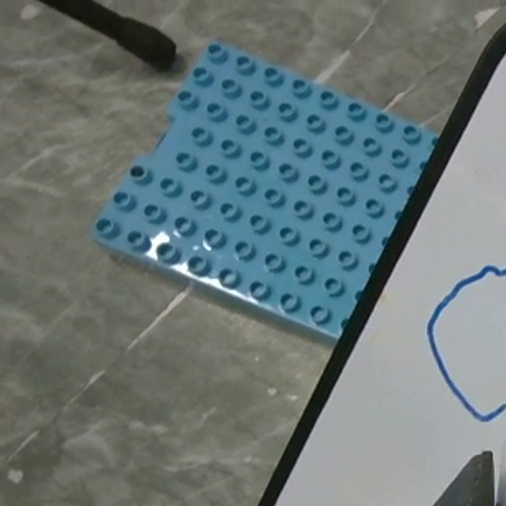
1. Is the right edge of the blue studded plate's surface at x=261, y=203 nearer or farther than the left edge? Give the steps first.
Normal (right, down, forward): [-0.25, -0.41, -0.88]
Result: nearer
